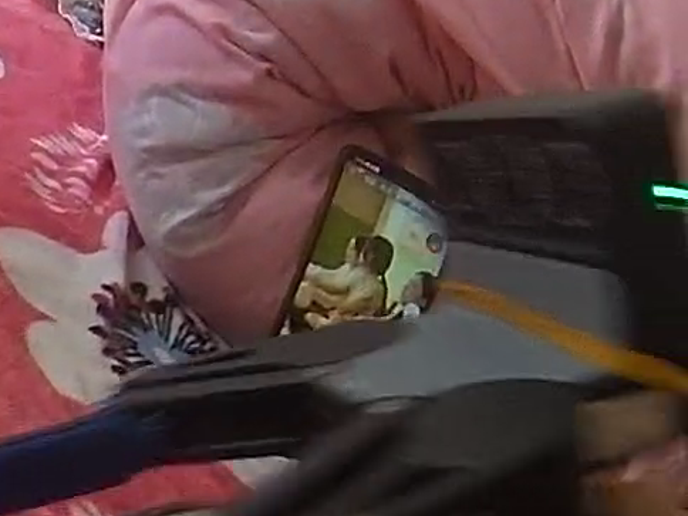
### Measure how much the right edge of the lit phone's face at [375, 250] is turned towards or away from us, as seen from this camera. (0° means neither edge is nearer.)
away by 25°

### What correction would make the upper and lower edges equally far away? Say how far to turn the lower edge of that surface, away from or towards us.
turn it towards us by 15°

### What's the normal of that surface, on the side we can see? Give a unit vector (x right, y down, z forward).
(0.39, 0.25, -0.89)

